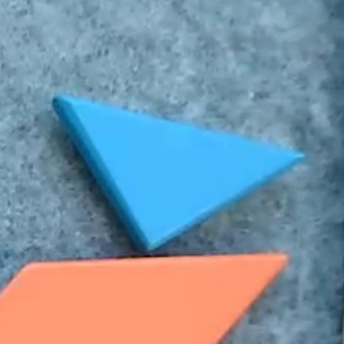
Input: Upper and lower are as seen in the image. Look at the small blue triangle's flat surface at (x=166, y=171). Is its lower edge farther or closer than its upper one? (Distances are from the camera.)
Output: Closer.
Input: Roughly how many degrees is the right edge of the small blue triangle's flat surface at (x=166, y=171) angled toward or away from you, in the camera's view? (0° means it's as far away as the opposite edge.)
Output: 15 degrees away from me.
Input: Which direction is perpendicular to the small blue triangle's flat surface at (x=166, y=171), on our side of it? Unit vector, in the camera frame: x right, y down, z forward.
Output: (0.25, -0.21, -0.94)
